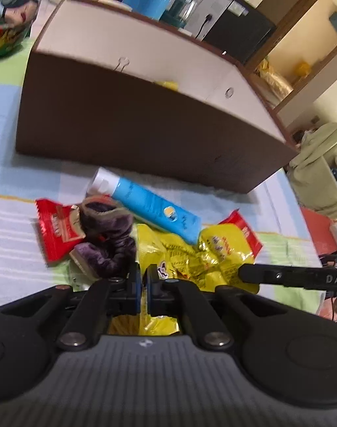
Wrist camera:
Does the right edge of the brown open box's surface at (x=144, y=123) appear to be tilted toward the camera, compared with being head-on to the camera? No.
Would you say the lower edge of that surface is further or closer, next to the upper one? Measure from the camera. Further.
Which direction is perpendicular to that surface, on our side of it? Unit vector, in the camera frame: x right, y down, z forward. x=0.18, y=0.89, z=-0.42
